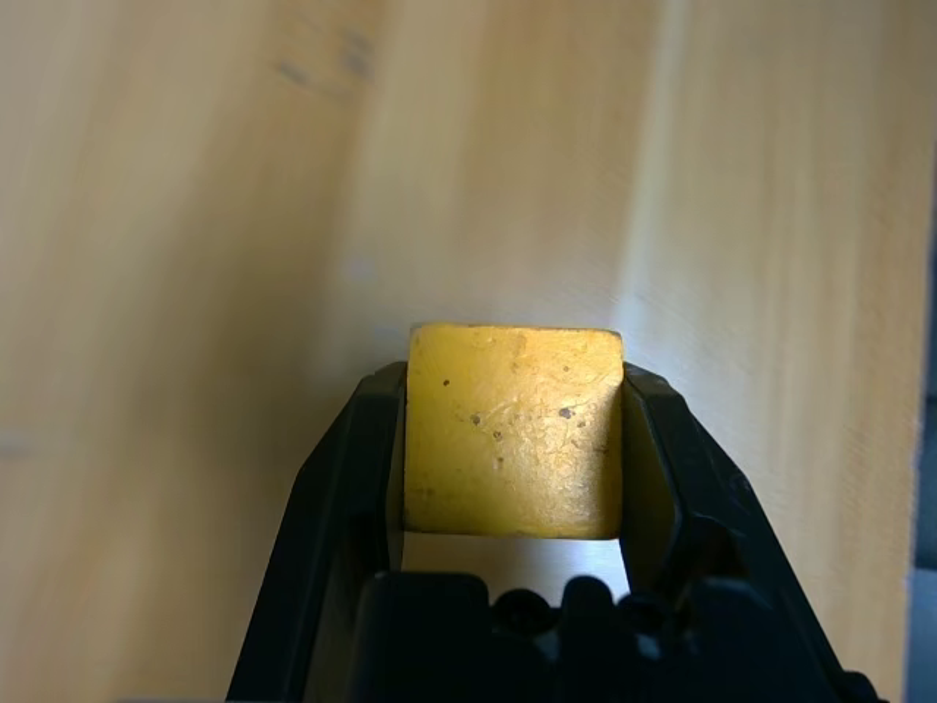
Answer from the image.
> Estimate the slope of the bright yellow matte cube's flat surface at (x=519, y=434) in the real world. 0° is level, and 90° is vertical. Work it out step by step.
Normal (right, down, forward): (0.01, -0.18, -0.98)
Up: (0.07, -0.18, -0.98)
Result: 3 deg
